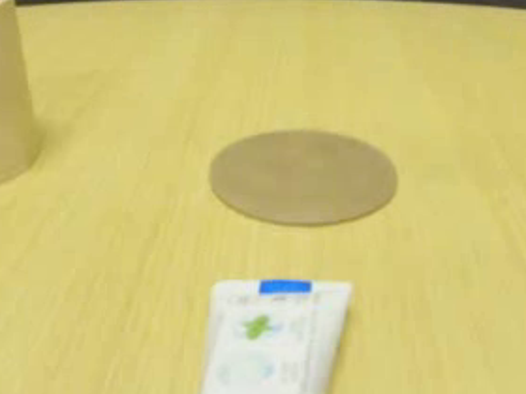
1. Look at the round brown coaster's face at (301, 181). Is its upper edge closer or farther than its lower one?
Farther.
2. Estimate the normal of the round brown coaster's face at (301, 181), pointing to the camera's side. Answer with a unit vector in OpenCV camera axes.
[0.01, -0.82, -0.57]
